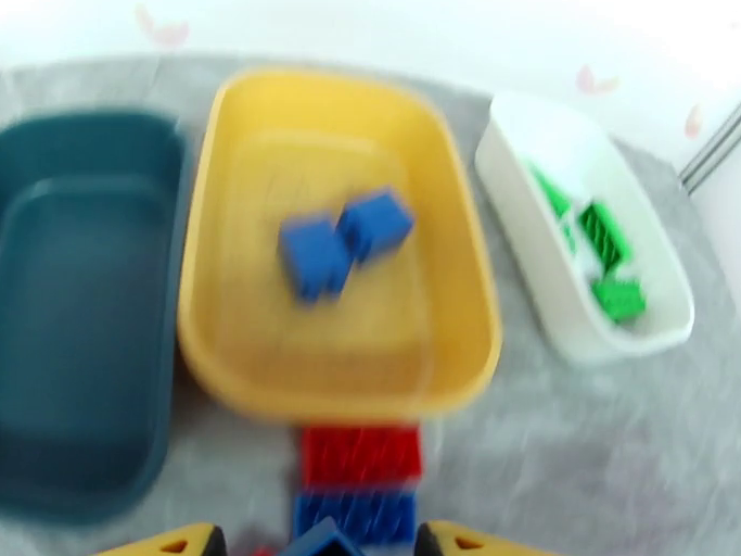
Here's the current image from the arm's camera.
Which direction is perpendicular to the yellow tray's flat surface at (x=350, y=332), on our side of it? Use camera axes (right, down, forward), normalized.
x=0.28, y=-0.49, z=-0.83
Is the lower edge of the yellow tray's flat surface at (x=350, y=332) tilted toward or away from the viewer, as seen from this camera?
Toward the viewer.
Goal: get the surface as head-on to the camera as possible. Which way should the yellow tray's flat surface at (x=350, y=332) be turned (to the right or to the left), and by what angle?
Turn it 15 degrees to the left.
